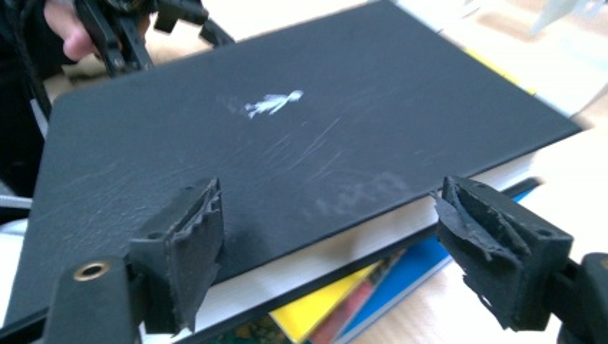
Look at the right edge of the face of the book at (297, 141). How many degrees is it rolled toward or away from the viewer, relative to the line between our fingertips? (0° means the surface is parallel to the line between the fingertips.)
3 degrees toward the viewer
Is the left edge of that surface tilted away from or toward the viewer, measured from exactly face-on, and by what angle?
5 degrees away from the viewer
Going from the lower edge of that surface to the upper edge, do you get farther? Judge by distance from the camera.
Yep
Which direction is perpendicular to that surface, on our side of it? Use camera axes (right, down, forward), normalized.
[-0.05, -0.59, -0.81]
